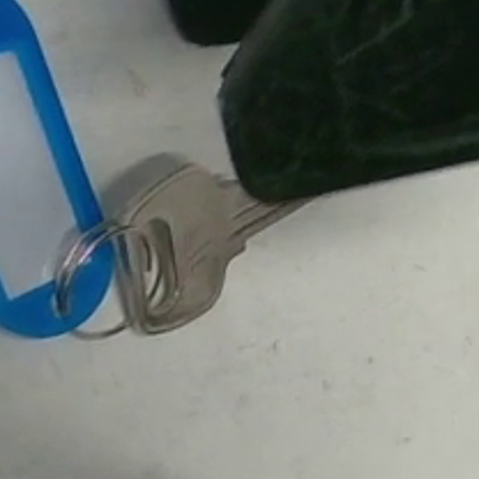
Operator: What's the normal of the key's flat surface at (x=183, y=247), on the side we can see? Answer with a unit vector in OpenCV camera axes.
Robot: [0.65, 0.04, -0.76]
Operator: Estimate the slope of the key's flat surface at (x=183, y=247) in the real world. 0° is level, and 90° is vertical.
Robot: 3 degrees.
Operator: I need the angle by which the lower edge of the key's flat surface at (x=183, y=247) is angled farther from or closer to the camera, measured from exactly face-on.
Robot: 3 degrees farther.
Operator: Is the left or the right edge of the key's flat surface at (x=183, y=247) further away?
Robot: Right.
